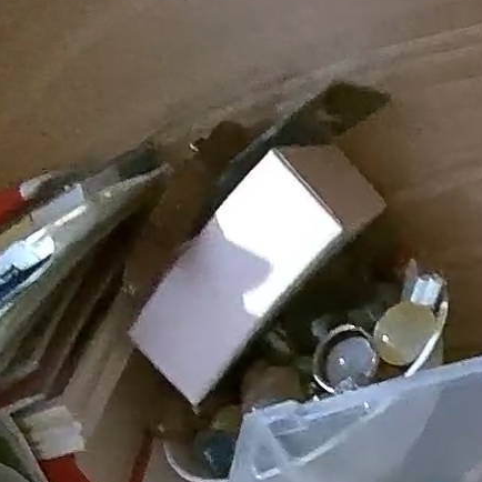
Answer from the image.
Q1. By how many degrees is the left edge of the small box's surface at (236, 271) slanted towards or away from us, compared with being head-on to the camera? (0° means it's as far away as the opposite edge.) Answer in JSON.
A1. {"direction": "away", "degrees": 19}

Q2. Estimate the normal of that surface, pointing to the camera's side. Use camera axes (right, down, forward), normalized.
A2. (-0.31, 0.19, -0.93)

